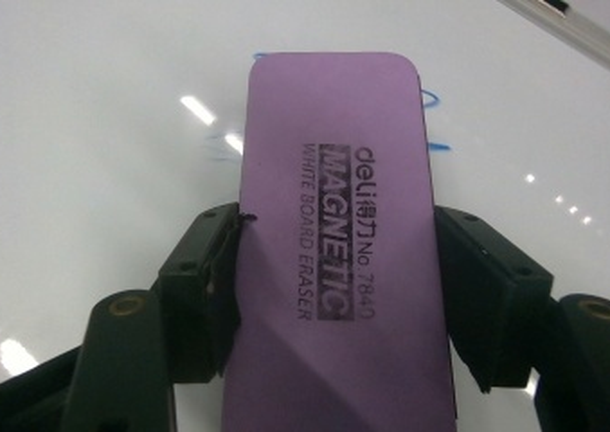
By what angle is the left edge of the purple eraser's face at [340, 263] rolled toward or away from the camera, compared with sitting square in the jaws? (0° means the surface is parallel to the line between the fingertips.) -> 2° away from the camera
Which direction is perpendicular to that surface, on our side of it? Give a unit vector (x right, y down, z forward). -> [-0.01, -0.26, -0.97]
